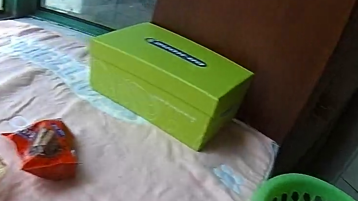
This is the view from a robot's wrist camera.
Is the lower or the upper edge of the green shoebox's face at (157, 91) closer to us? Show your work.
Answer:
Normal (right, down, forward): [-0.52, 0.34, -0.79]
Result: Upper
